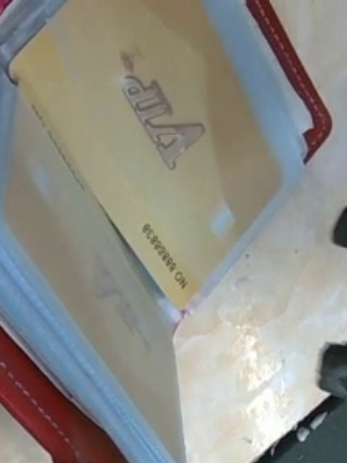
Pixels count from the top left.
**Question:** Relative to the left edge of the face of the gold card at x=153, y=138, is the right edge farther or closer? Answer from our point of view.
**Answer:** Farther

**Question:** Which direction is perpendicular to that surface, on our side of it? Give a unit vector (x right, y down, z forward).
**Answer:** (0.66, 0.10, -0.75)

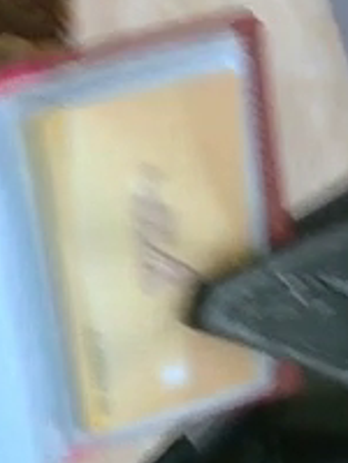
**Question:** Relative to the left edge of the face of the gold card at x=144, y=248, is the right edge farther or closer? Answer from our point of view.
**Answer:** Farther

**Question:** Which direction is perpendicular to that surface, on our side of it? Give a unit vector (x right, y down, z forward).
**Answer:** (0.49, 0.22, -0.85)

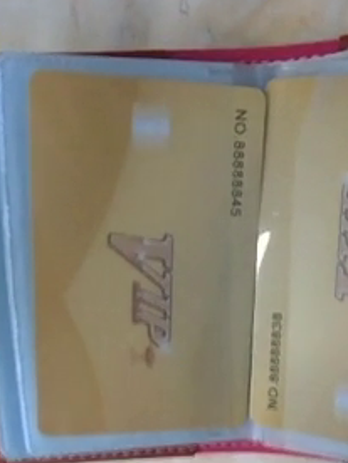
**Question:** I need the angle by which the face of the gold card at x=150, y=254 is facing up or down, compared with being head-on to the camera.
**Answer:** 7° down

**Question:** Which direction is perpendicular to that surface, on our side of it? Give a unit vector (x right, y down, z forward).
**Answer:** (0.19, 0.09, -0.98)

